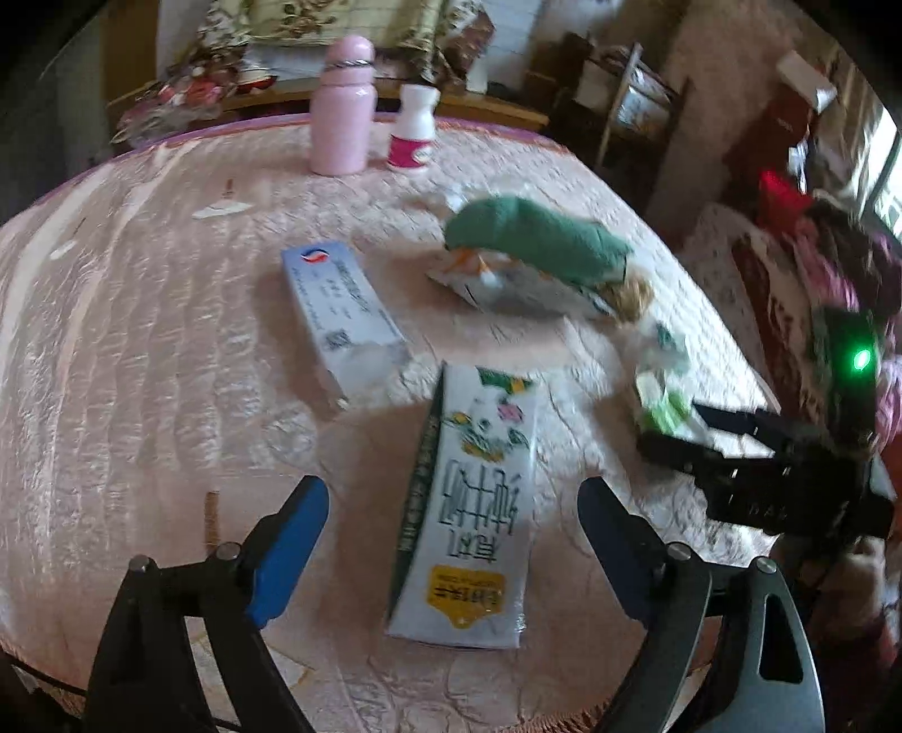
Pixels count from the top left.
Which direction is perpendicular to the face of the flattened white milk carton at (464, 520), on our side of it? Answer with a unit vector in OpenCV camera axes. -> [0.18, -0.58, -0.79]
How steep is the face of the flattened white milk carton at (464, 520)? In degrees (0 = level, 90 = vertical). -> 1 deg
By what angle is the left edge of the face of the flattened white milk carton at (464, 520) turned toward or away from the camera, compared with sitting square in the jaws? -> 10 deg toward the camera
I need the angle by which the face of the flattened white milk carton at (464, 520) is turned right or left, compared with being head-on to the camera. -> 13 deg right
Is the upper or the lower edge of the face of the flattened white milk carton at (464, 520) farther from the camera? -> the upper edge
